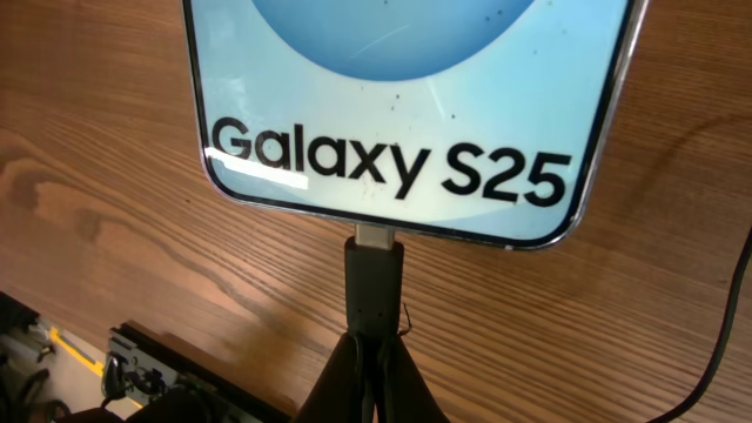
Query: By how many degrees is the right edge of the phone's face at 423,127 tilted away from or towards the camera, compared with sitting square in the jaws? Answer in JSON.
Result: {"direction": "towards", "degrees": 13}
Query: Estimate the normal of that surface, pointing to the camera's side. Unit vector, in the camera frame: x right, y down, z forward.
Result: x=-0.23, y=0.33, z=-0.92
